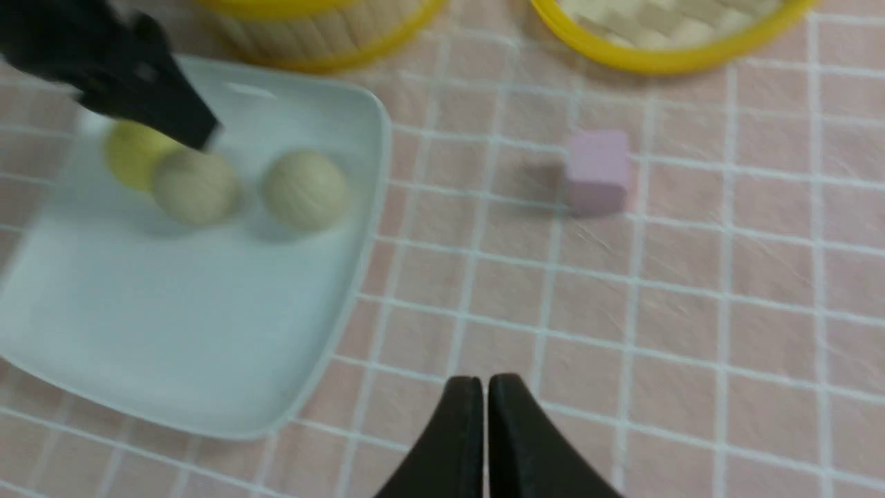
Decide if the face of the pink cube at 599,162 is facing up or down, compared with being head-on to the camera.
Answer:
Up.
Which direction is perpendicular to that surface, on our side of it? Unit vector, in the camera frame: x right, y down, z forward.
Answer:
(-0.20, -0.39, -0.90)
